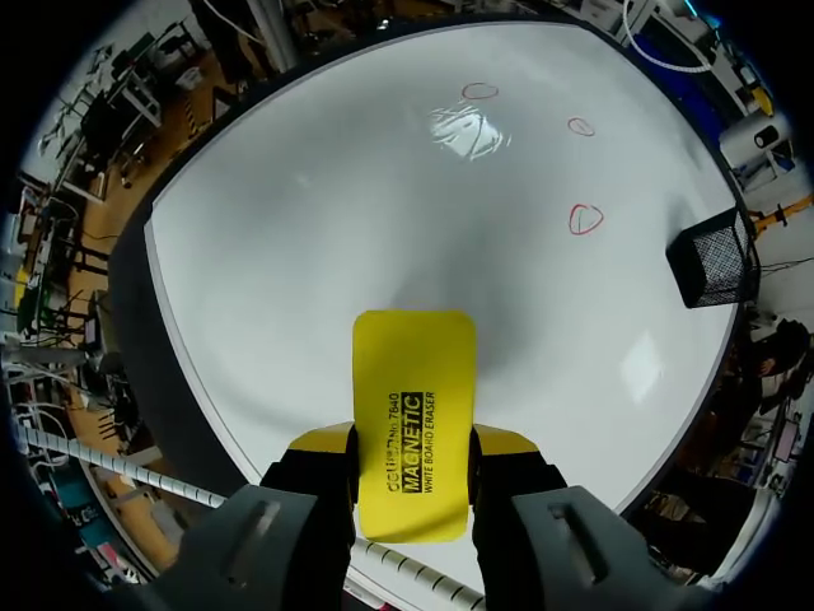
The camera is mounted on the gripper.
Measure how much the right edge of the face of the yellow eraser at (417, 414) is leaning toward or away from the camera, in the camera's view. Away by 4 degrees
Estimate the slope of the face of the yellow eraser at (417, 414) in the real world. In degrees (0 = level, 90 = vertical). 6 degrees
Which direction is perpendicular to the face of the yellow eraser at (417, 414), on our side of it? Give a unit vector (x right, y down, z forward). x=0.02, y=-0.20, z=-0.98
